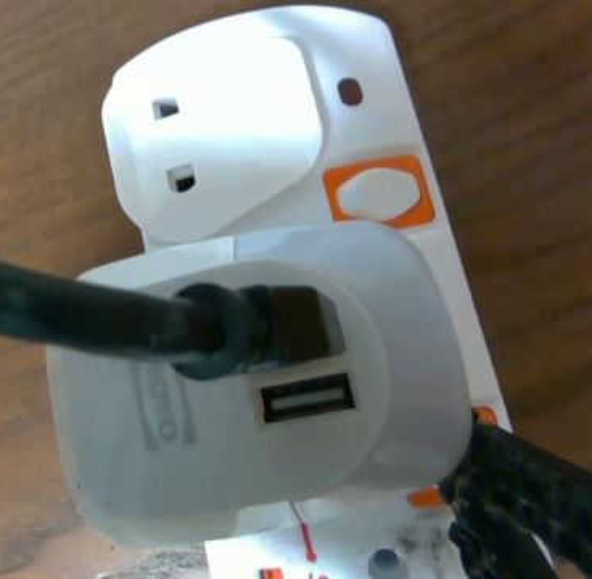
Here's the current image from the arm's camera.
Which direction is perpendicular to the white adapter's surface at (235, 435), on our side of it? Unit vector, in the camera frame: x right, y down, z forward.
(-0.03, -0.07, -1.00)
